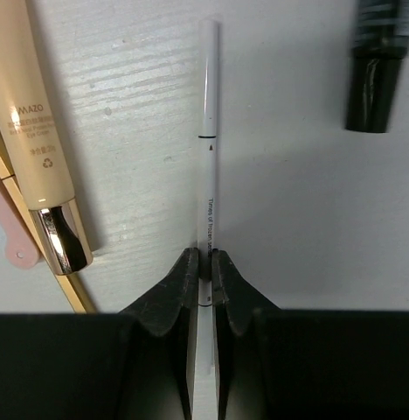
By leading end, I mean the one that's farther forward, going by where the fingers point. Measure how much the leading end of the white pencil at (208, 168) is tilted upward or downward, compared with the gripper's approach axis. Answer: 58° up
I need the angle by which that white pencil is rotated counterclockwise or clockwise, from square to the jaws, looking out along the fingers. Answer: 2° CW
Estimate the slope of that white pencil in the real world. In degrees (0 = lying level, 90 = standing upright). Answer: 1°
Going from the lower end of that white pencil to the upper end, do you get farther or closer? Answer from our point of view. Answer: Closer
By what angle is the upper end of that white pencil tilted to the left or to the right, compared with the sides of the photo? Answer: 1° right
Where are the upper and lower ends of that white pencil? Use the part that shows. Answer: (211, 19) and (204, 305)
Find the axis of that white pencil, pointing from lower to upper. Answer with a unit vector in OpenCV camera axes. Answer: x=0.02, y=-0.95, z=-0.30
